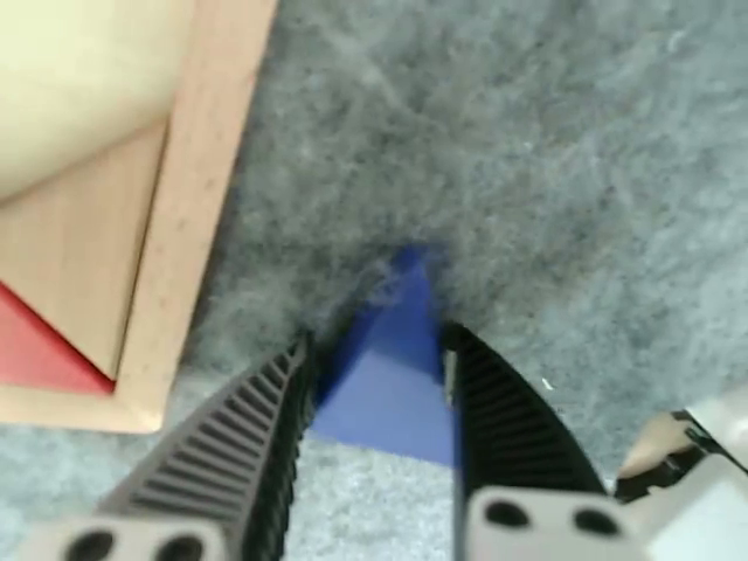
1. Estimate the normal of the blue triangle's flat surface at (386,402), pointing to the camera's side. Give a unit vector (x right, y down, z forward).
[0.18, 0.51, -0.84]
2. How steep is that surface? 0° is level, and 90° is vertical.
4 deg
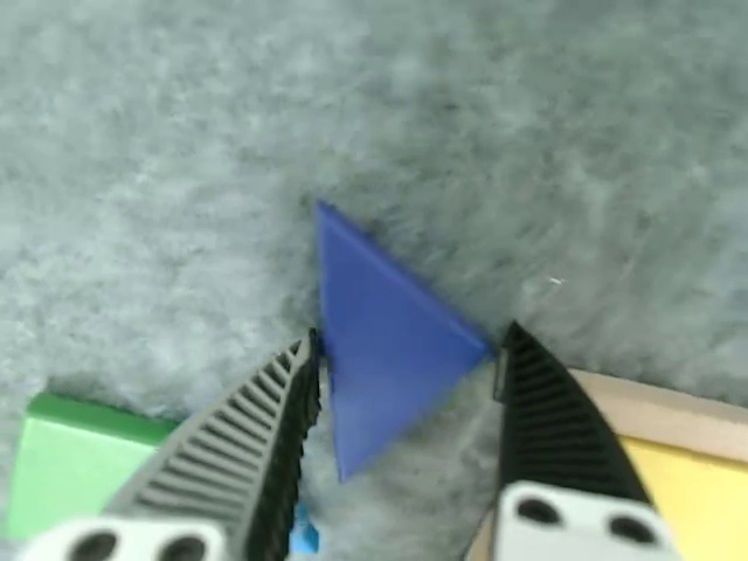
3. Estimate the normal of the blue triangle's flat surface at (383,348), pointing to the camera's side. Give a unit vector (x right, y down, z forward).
[-0.01, 0.37, -0.93]
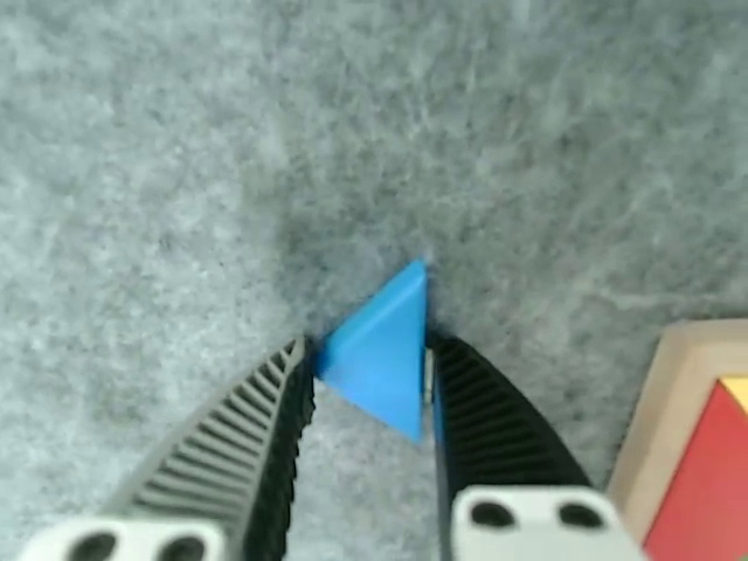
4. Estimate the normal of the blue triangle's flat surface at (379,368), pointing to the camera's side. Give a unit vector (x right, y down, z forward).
[0.02, 0.50, -0.87]
